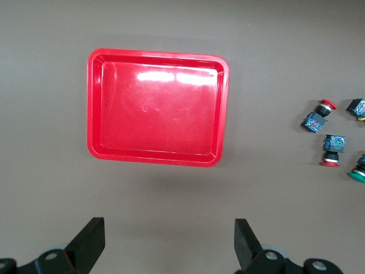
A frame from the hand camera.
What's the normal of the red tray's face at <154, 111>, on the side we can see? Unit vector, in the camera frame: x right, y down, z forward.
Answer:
x=-0.03, y=0.14, z=-0.99
